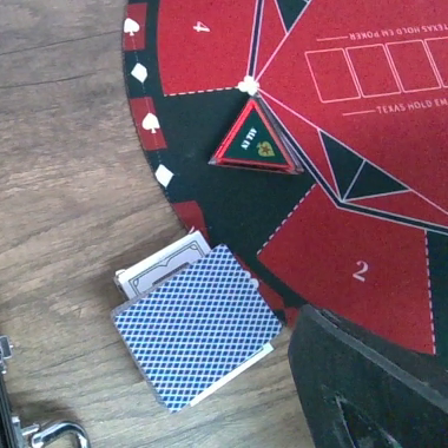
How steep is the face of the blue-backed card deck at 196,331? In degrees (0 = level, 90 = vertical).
1 degree
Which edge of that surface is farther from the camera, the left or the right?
right
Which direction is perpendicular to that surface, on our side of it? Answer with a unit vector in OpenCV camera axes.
(0.36, -0.17, -0.92)
